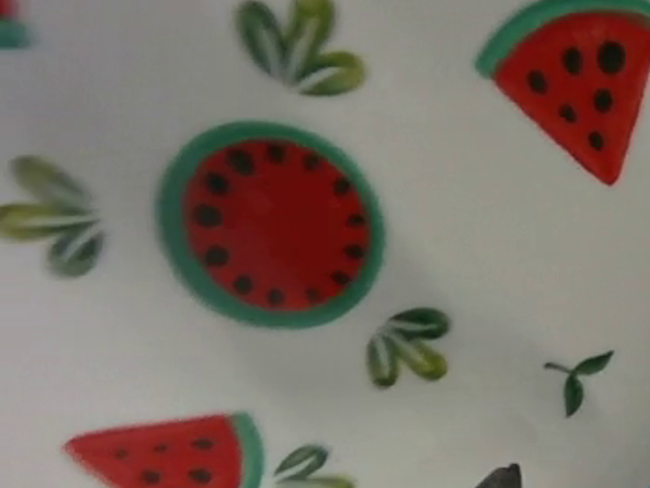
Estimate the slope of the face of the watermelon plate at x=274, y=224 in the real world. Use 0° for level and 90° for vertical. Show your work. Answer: Normal (right, down, forward): (-0.15, 0.26, -0.96)
Up: (-0.16, 0.23, -0.96)
Result: 2°
